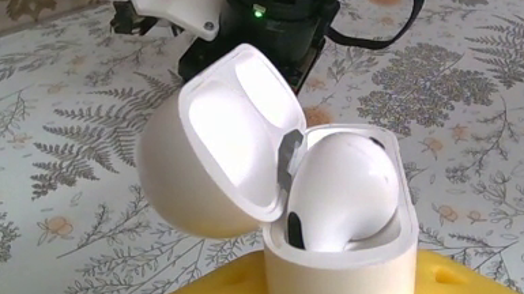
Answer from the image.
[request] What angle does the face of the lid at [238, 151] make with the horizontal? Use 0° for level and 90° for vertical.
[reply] 50 degrees
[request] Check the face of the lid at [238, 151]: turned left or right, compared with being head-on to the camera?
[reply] Right
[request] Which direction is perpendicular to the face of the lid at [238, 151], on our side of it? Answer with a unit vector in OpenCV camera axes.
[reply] x=0.78, y=-0.46, z=-0.43
